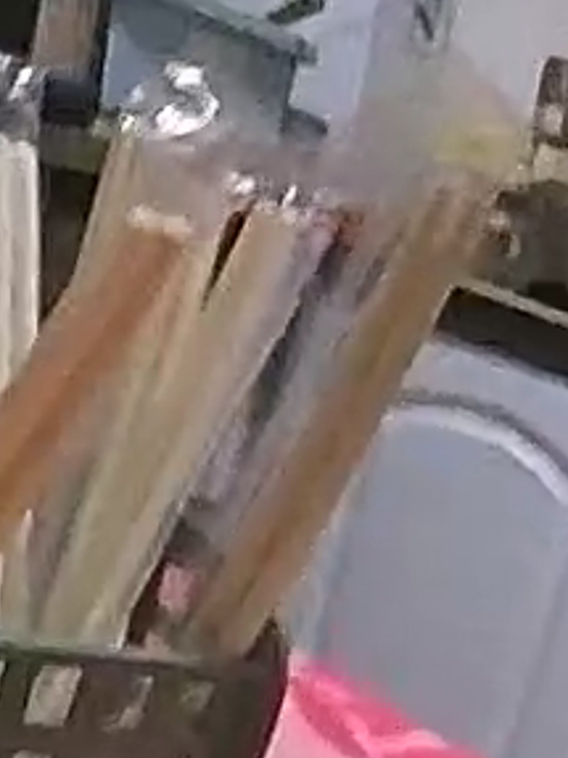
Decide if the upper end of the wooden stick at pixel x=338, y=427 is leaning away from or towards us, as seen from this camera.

Towards

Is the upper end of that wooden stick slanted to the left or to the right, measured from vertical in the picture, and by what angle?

29° right

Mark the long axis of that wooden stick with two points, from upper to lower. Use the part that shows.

x=460, y=195 and x=203, y=655

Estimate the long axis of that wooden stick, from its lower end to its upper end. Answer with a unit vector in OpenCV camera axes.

(0.49, -0.84, -0.21)

